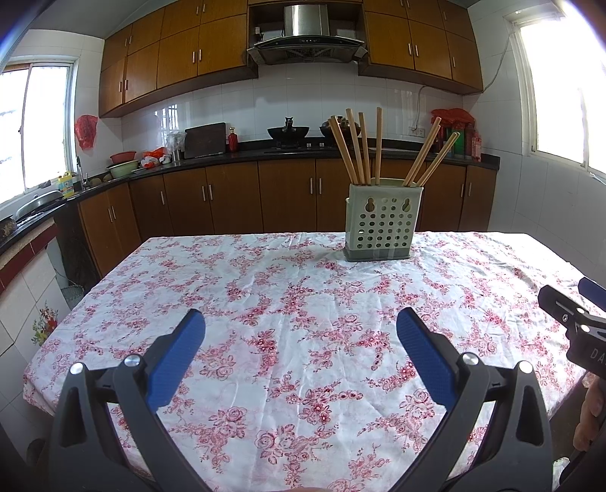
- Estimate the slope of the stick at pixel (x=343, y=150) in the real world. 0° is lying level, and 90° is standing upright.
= 62°
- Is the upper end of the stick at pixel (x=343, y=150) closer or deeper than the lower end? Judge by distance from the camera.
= closer
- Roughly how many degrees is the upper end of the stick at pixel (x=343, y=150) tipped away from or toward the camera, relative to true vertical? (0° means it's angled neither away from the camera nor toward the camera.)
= 21° toward
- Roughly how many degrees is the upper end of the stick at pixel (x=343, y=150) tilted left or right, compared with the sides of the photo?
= 20° left
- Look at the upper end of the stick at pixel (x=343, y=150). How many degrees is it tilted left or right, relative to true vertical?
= 19° left
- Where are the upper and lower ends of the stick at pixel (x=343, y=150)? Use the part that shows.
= (x=331, y=116) and (x=355, y=184)
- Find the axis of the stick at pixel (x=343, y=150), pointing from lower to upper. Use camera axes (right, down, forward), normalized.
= x=-0.39, y=-0.67, z=-0.63
